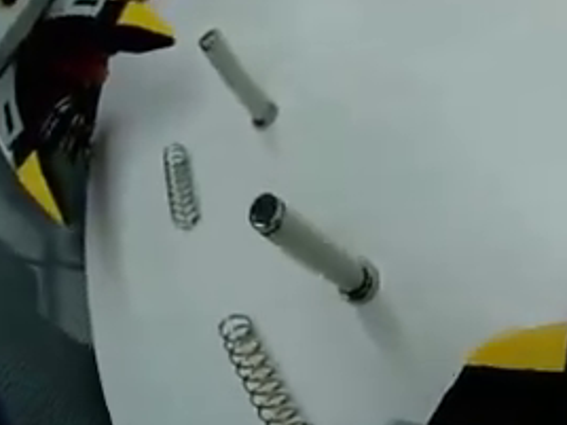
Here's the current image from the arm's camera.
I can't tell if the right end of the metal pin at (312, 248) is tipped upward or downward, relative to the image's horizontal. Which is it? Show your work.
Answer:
Ends: right (376, 290); left (252, 202)
Result: Downward
